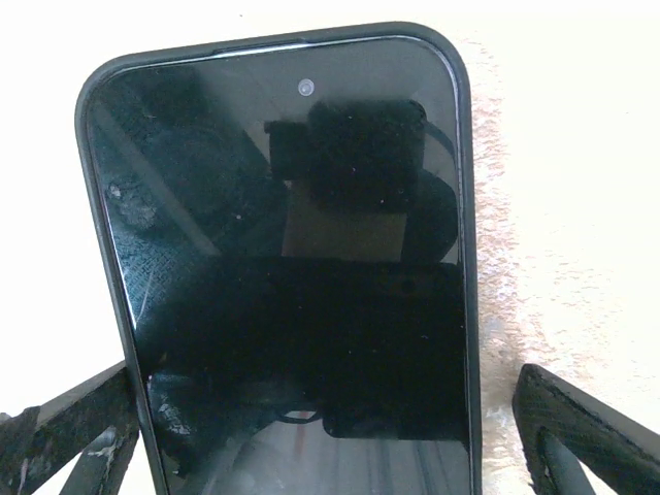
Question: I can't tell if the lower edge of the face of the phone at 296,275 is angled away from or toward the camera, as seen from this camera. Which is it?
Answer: Away from the camera

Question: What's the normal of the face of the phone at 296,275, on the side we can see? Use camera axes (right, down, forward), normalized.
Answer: (-0.03, 0.22, -0.97)

